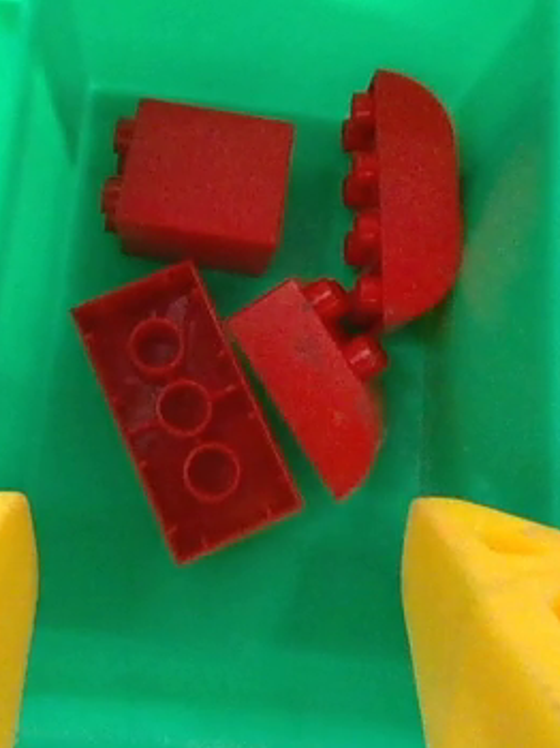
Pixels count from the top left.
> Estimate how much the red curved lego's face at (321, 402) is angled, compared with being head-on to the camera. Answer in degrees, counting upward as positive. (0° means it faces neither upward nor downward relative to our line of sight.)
-3
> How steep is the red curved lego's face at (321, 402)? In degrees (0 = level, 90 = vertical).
10 degrees
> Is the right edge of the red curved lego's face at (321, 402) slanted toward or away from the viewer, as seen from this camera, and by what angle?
6 degrees away from the viewer
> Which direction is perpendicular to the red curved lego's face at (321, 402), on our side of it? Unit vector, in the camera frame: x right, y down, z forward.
[0.05, 0.02, -1.00]
